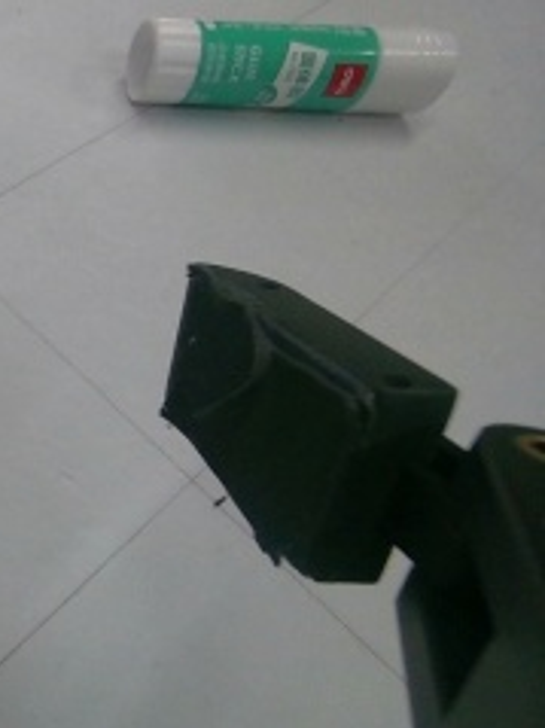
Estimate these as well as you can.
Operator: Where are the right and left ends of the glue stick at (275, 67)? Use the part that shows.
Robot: (453, 71) and (127, 63)
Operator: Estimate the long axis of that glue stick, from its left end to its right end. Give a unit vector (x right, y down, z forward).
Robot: [0.86, 0.02, 0.51]
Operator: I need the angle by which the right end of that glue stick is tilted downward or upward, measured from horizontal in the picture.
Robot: 1 degree down
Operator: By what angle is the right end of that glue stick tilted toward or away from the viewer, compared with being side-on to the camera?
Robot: 29 degrees away
